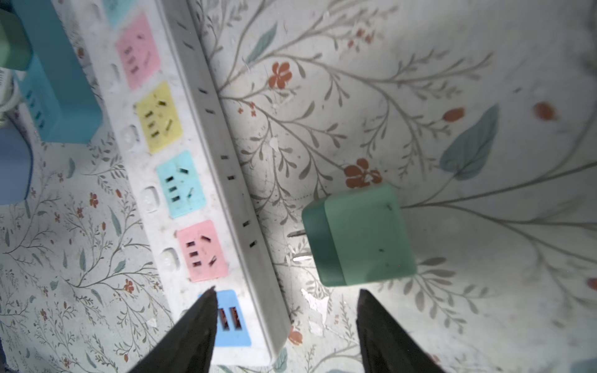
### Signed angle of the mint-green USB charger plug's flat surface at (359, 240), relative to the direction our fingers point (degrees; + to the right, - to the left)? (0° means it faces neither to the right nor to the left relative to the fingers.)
-25

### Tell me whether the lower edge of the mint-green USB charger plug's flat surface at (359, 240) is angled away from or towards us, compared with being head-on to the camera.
away from us

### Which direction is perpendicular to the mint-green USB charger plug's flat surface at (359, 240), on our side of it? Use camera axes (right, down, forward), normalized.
x=-0.35, y=0.14, z=-0.93

